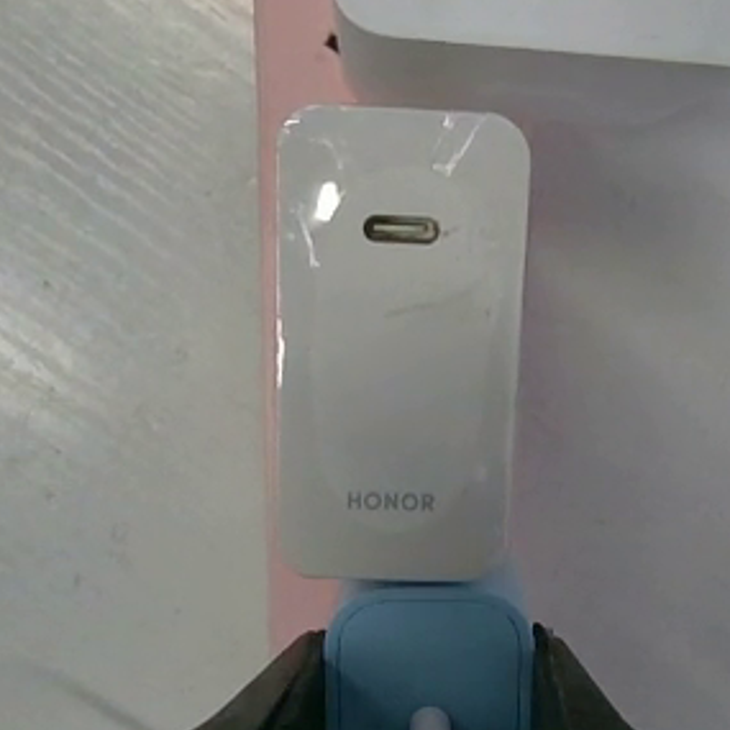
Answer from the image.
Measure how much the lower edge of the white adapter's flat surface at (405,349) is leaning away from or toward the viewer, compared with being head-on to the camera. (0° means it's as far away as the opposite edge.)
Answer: 6° away
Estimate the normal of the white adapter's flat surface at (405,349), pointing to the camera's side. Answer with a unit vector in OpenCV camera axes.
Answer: (-0.03, 0.12, -0.99)
